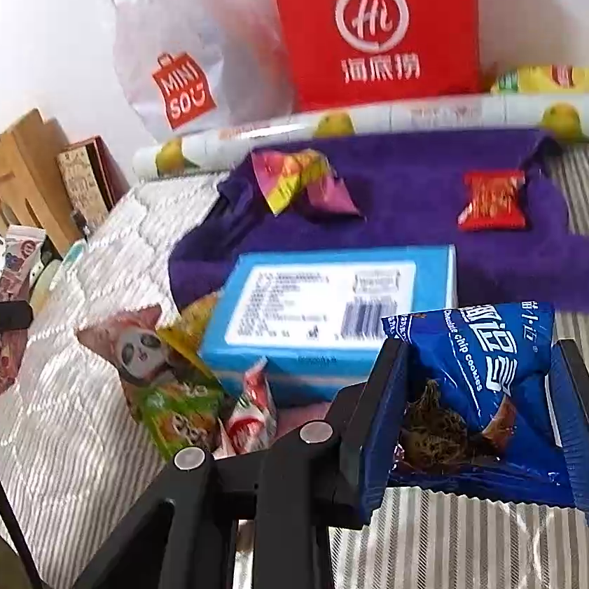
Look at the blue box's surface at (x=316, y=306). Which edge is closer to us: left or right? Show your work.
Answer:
Normal (right, down, forward): (-0.34, -0.65, -0.68)
Result: The right edge
